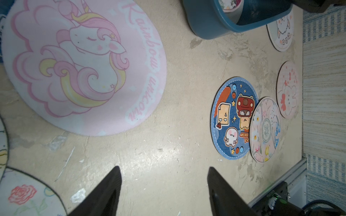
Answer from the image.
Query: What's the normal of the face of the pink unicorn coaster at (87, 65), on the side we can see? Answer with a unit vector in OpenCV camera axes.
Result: x=0.50, y=0.07, z=-0.87
